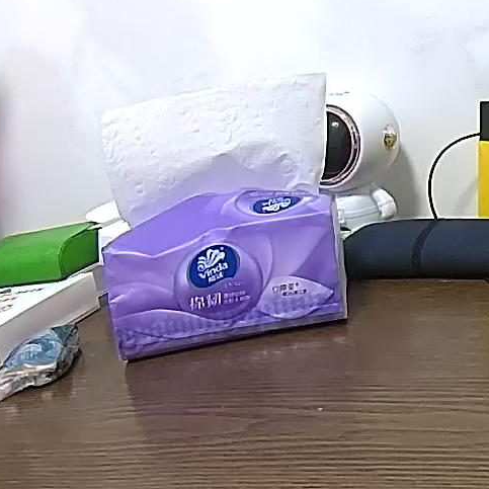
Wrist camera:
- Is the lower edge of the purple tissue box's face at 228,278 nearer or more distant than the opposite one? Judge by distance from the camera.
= more distant
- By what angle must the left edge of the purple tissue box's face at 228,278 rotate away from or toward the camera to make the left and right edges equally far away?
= turn it toward the camera by 8 degrees
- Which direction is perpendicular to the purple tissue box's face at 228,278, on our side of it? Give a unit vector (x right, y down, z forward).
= x=-0.12, y=0.15, z=-0.98
